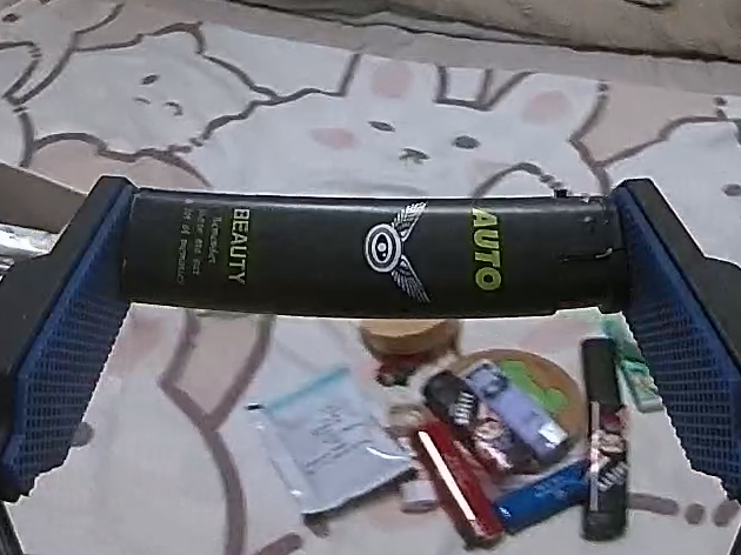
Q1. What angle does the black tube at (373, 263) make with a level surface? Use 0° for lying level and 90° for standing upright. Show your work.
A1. Ends: left (122, 244); right (625, 261)
Axis, right to left (right, down, forward): [-1.00, -0.03, -0.01]
Up: [-0.03, -0.73, -0.68]
Result: 3 degrees

